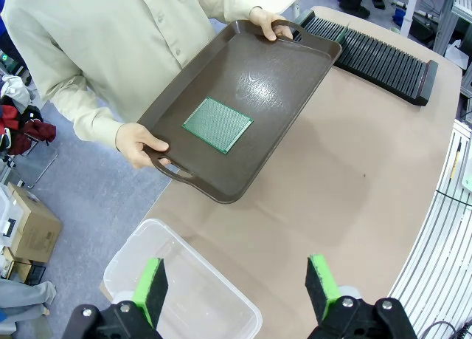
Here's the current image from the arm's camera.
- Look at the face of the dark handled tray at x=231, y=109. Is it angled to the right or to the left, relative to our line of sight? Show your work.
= Normal (right, down, forward): (-0.28, -0.37, -0.89)
Result: left
